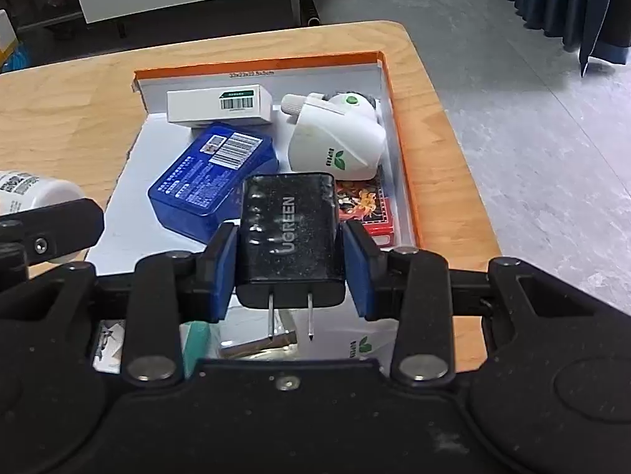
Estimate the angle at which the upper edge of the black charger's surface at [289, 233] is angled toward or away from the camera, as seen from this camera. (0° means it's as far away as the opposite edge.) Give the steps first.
Normal (right, down, forward): [0.02, -0.56, -0.83]
Result: 35 degrees away.
